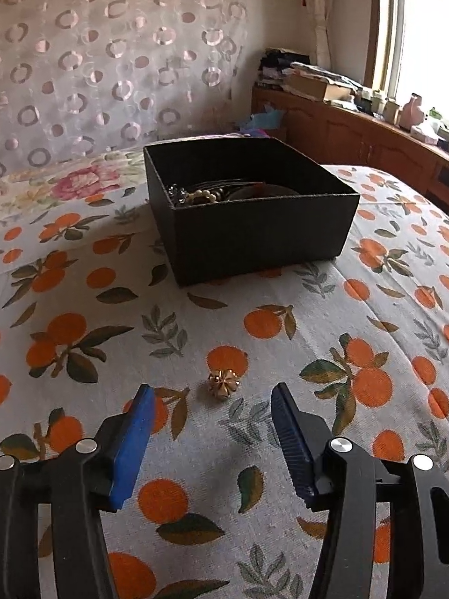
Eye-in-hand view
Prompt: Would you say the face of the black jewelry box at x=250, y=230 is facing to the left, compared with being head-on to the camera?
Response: No.

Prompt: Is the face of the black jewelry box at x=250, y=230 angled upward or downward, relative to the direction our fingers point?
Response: Down.

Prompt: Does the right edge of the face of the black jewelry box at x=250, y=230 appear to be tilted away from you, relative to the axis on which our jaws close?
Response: Yes.

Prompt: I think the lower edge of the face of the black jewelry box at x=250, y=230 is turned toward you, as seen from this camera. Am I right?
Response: No.

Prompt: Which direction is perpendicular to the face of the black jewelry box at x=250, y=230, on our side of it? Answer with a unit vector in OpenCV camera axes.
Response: (0.33, 0.72, -0.62)

